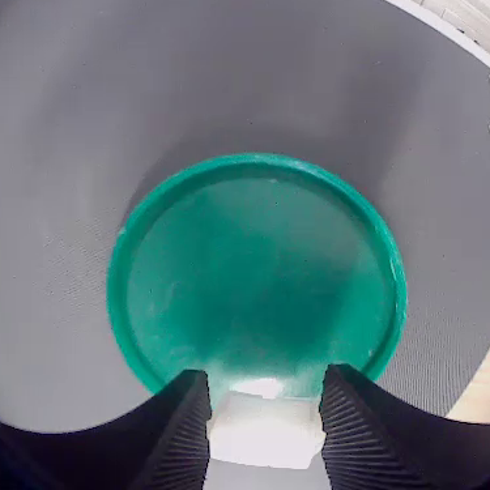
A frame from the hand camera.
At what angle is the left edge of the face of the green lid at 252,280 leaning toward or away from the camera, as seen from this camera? Away by 1 deg
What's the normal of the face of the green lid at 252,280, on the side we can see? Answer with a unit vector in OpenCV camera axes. [-0.04, 0.07, -1.00]
